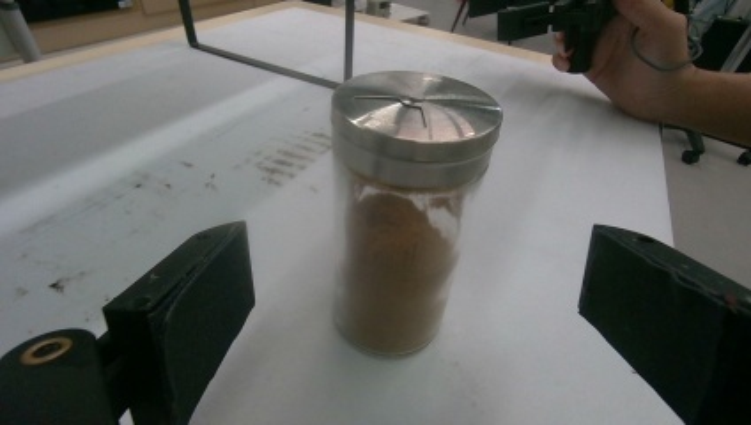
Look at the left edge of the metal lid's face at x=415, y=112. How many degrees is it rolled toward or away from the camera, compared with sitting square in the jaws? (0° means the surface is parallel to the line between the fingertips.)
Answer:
4 deg toward.
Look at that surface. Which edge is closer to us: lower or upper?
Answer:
Lower.
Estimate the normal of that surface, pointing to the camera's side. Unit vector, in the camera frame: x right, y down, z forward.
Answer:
[0.07, -0.74, -0.67]
